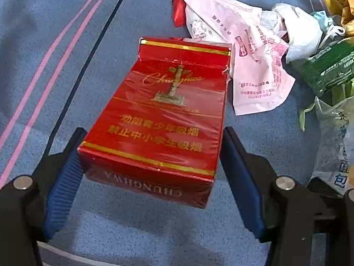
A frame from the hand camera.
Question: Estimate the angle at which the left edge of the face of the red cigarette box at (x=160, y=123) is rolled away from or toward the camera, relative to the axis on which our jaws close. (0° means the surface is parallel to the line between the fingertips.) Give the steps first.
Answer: Normal (right, down, forward): x=0.04, y=-0.72, z=-0.70
Line between the fingertips: x=0.99, y=-0.01, z=0.11
Result: Away from the camera by 2°.

